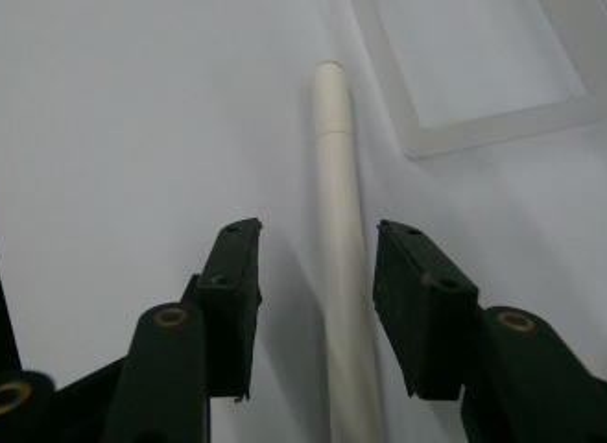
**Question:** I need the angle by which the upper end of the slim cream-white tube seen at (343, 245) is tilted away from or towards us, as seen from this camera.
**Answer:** 17 degrees away

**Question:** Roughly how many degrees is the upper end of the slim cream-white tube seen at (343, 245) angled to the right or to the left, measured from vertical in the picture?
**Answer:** 4 degrees left

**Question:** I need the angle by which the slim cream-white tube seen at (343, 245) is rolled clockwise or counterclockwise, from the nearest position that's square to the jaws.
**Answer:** 1 degree CCW

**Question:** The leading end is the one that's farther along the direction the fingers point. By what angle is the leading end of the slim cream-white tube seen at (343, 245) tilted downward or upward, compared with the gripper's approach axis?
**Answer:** 54 degrees up

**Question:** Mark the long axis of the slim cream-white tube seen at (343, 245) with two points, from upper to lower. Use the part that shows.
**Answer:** (331, 61) and (355, 442)

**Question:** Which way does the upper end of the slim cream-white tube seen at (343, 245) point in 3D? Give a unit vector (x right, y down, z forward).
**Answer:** [-0.03, -0.95, 0.31]

